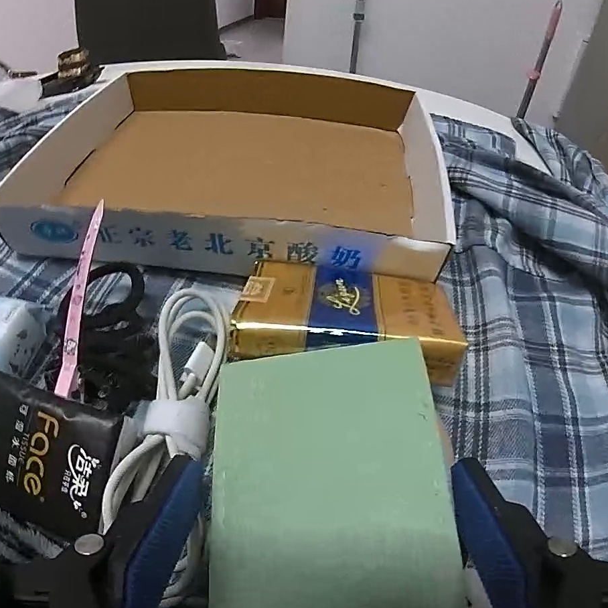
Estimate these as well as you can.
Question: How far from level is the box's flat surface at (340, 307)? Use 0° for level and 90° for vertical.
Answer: 23°.

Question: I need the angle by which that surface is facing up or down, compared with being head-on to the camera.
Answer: Up by 60°.

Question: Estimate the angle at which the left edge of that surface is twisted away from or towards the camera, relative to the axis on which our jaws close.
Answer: Towards the camera by 4°.

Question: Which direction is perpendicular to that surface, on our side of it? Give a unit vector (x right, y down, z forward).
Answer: x=0.04, y=-0.86, z=-0.50

